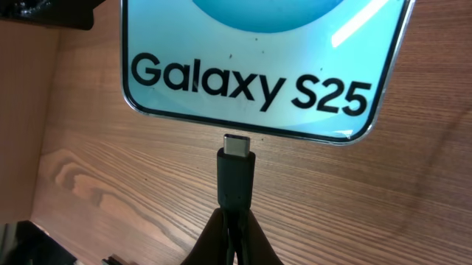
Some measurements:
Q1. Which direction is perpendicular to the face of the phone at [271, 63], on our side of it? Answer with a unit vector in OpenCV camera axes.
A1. [-0.13, 0.24, -0.96]

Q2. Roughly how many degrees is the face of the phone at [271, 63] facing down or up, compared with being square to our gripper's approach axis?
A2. 11° up

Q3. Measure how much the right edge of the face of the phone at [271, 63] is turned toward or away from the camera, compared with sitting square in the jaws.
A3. 8° toward the camera

